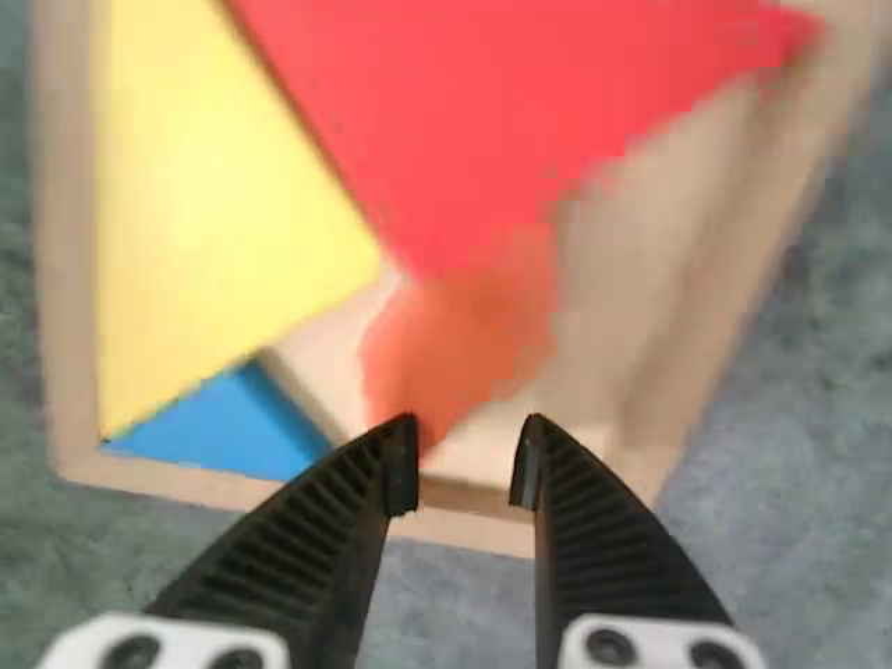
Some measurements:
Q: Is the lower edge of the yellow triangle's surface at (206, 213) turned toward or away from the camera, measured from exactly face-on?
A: away from the camera
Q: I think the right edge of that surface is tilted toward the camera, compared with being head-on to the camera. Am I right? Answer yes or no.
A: yes
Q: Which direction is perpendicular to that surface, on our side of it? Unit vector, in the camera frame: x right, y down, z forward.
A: x=-0.11, y=0.40, z=-0.91
